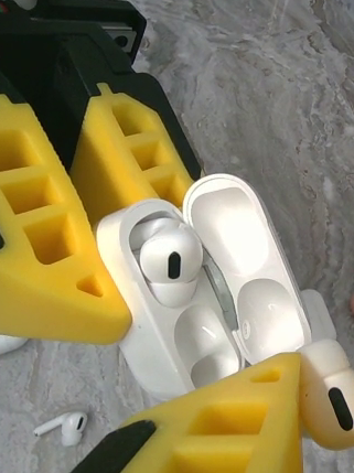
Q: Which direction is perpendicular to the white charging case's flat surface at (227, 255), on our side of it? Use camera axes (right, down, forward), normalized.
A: (0.03, -0.08, -1.00)
